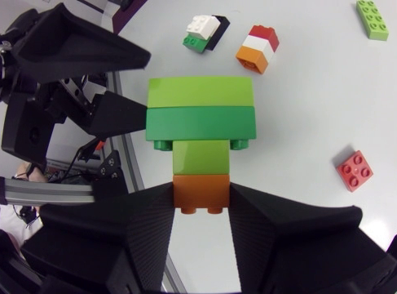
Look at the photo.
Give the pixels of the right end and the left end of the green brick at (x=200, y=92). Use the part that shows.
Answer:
(x=253, y=91) and (x=147, y=95)
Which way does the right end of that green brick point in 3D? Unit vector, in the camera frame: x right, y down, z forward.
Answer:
x=1.00, y=-0.04, z=-0.03
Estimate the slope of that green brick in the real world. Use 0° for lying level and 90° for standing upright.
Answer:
32 degrees
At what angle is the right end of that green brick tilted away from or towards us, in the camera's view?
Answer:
1 degree towards
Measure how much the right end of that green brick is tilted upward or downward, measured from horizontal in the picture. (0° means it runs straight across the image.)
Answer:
2 degrees up
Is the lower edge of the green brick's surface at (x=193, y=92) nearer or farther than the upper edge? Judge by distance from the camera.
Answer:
nearer
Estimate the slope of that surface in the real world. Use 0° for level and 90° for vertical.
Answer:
32 degrees
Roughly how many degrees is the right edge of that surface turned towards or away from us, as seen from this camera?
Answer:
4 degrees towards
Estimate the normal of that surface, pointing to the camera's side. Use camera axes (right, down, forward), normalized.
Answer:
x=-0.04, y=-0.08, z=-1.00
